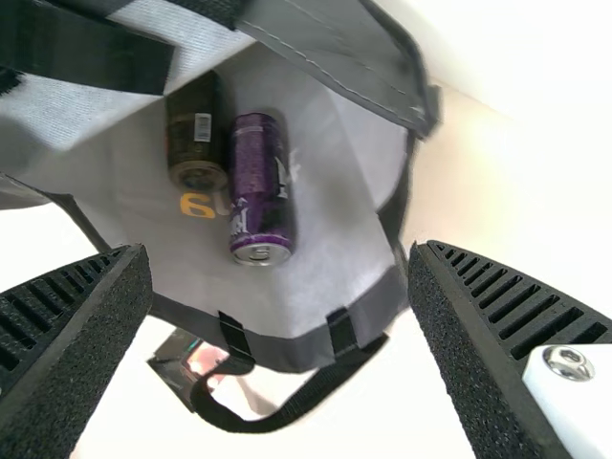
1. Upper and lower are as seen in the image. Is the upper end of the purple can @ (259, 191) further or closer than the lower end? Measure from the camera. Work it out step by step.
Ends: upper (255, 113); lower (262, 266)
Axis, lower to upper (right, down, forward): x=-0.09, y=-0.92, z=0.37
Result: further
